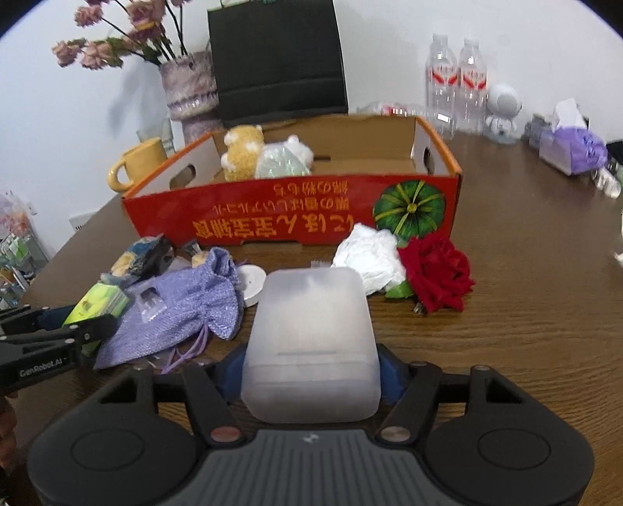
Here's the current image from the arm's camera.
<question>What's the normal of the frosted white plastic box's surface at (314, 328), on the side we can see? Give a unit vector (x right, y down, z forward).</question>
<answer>(-0.04, -0.84, -0.54)</answer>
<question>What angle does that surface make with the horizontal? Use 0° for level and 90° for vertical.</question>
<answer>7°.</answer>
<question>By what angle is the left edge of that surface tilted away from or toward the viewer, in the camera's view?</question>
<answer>3° away from the viewer.</answer>
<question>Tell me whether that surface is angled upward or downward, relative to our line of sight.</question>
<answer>Upward.</answer>
